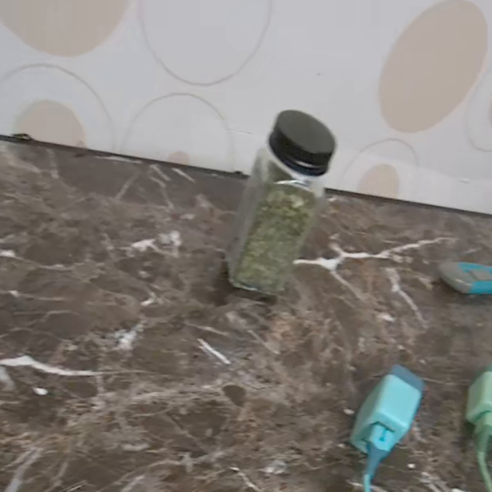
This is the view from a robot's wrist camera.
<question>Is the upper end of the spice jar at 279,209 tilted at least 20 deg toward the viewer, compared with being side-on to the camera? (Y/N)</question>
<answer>Y</answer>
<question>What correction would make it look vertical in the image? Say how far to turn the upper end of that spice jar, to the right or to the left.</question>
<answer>Turn it left by 19 deg.</answer>
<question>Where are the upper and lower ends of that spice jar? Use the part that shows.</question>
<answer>310,115 and 251,292</answer>
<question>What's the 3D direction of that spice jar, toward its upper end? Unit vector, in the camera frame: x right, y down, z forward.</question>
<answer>[0.28, -0.80, -0.52]</answer>
